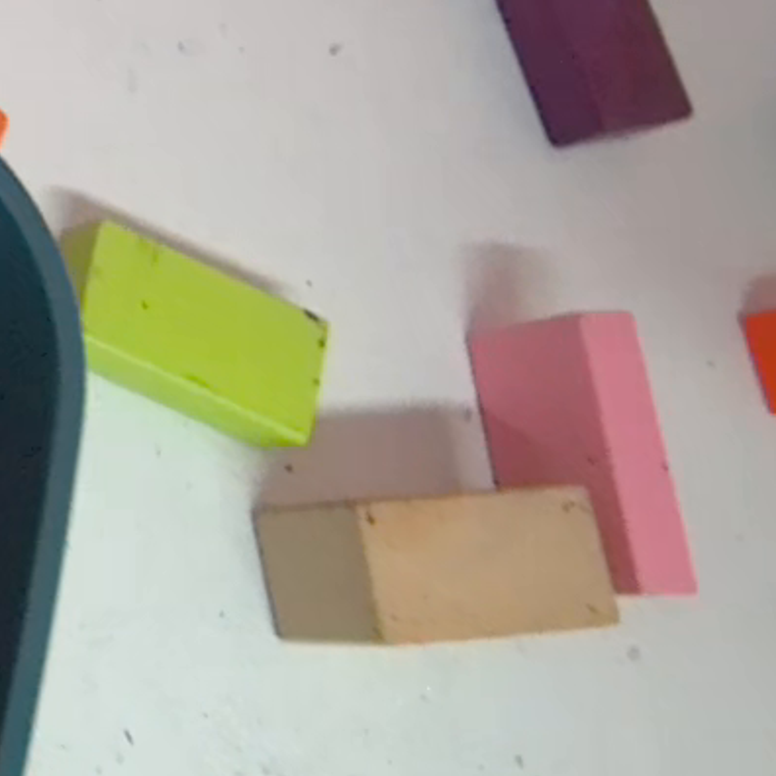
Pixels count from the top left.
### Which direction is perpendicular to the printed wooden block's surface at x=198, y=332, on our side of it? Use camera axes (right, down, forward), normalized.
x=0.70, y=-0.15, z=-0.69

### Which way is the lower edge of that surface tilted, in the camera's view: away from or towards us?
Towards us

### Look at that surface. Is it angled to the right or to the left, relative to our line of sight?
To the right

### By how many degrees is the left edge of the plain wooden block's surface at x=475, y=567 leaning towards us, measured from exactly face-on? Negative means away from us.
47

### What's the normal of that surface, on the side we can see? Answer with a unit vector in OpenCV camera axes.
x=0.71, y=-0.16, z=-0.69

